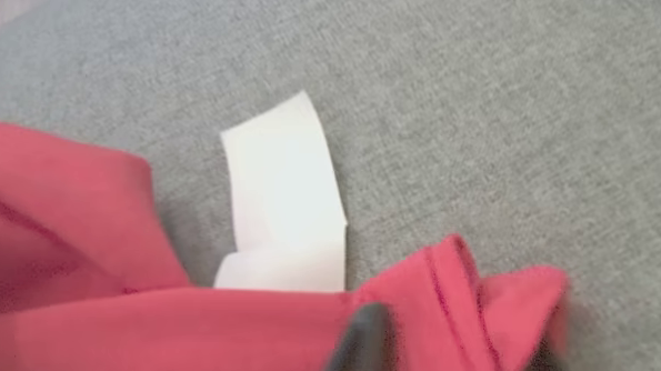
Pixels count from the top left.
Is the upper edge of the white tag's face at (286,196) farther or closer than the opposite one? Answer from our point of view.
farther
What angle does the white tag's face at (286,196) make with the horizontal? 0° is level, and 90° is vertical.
4 degrees
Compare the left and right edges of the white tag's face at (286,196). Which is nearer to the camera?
the right edge
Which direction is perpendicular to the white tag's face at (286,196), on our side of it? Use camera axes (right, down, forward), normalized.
[-0.36, -0.61, -0.71]
